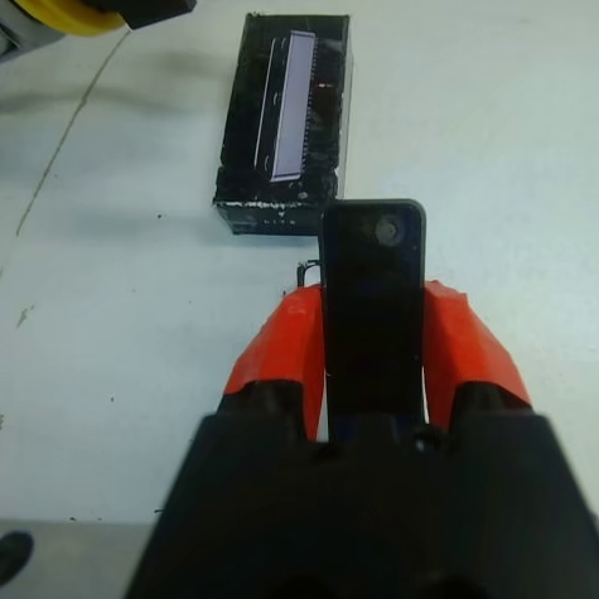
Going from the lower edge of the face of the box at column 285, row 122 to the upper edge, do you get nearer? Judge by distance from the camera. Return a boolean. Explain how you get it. Normal (right, down, forward): (-0.17, -0.33, -0.93)
Result: false
